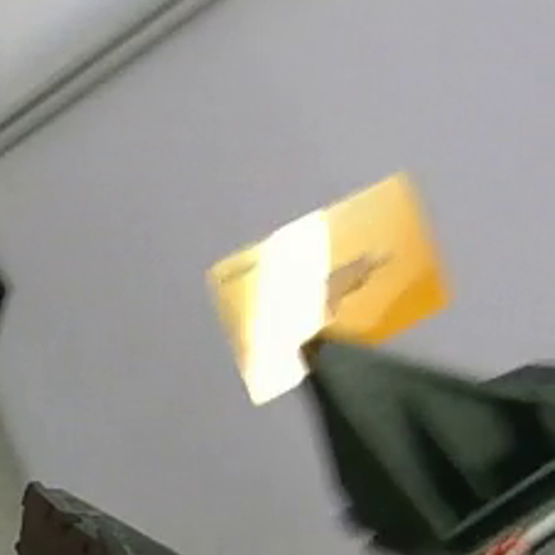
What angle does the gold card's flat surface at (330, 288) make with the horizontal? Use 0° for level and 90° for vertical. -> 50°
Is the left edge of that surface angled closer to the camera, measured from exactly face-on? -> yep
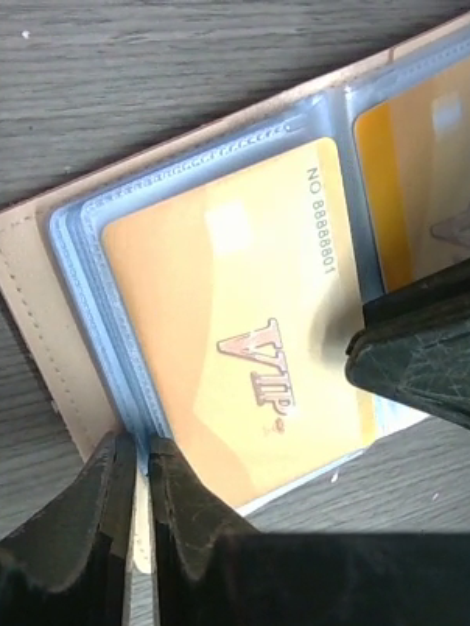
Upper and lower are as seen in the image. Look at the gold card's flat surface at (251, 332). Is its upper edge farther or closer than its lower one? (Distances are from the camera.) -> closer
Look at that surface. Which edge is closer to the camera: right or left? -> left
